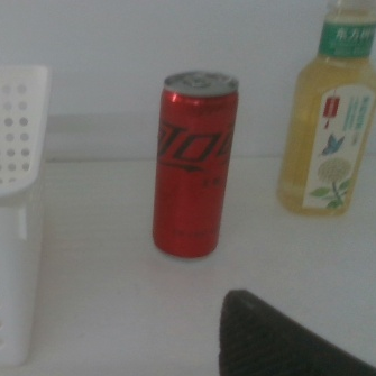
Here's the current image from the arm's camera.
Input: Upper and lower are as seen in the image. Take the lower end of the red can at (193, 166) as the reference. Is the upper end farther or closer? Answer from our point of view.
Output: closer
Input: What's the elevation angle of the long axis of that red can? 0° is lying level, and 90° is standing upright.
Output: 86 degrees
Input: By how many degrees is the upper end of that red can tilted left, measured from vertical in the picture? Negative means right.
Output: -5
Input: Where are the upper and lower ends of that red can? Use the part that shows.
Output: (202, 72) and (184, 257)
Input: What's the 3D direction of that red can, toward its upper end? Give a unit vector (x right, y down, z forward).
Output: (0.07, -0.86, -0.50)
